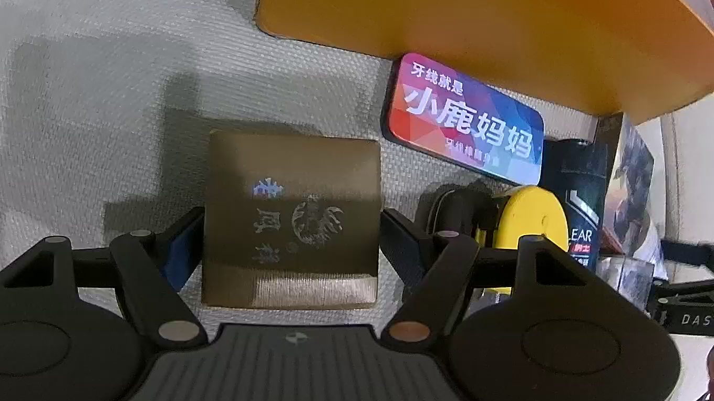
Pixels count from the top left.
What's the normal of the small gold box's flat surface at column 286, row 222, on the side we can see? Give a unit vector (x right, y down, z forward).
(0.23, -0.02, -0.97)
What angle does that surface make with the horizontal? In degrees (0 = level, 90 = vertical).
8 deg.
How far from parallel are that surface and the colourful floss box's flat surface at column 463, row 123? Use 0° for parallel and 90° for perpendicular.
6 deg.
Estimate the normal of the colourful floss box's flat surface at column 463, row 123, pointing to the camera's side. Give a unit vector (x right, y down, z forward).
(0.32, -0.06, -0.95)
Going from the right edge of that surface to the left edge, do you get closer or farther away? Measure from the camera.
Closer.
